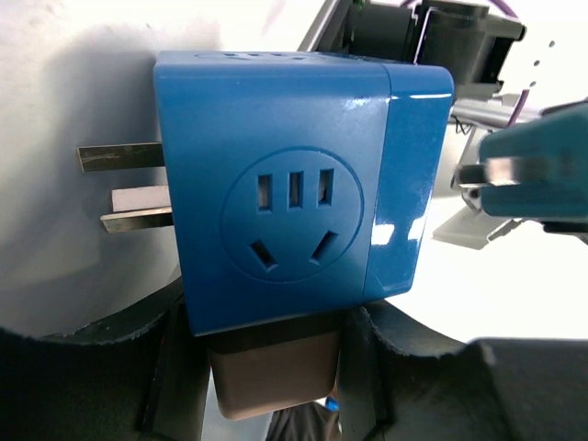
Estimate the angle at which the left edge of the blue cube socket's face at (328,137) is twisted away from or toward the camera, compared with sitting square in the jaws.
Toward the camera by 19°.
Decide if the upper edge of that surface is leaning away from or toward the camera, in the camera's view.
Toward the camera.
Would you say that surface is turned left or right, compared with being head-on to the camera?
Right.
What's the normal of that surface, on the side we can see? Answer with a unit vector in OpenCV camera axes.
[0.31, 0.42, -0.85]
